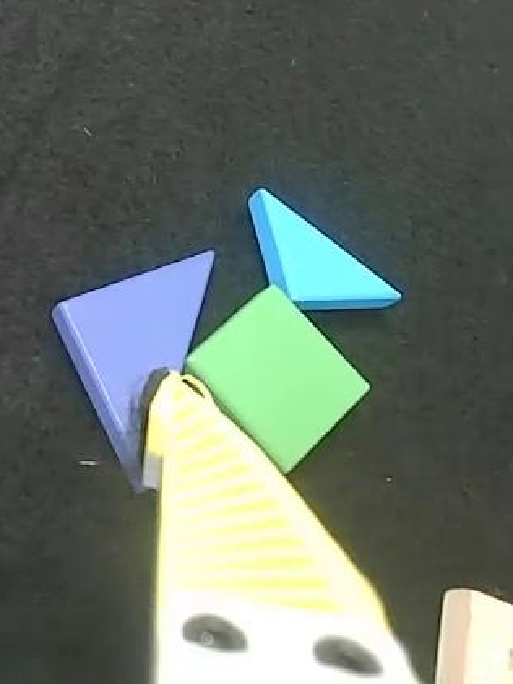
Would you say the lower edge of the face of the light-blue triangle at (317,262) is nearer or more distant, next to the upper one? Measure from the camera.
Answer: Nearer
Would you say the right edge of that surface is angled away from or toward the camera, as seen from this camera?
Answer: Away
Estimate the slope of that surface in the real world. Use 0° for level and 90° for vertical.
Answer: 1°
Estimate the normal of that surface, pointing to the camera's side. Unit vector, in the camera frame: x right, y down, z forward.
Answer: x=0.47, y=-0.31, z=-0.83
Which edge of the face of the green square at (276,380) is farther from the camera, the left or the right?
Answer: Right
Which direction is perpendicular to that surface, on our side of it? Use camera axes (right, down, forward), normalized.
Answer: x=0.48, y=-0.31, z=-0.82
